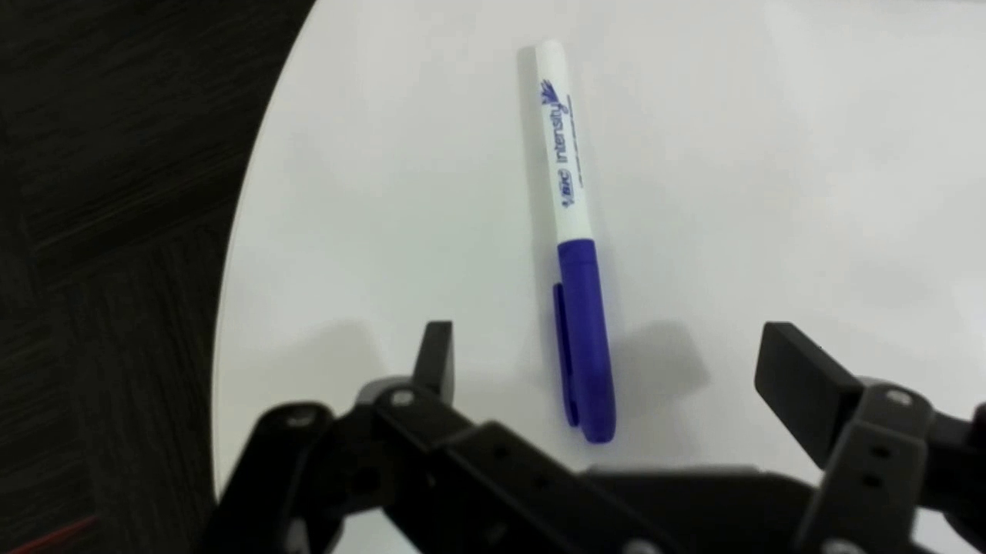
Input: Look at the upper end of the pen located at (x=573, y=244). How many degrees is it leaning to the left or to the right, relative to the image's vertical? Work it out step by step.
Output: Ends: upper (x=550, y=40); lower (x=596, y=442)
Result: 6° left.
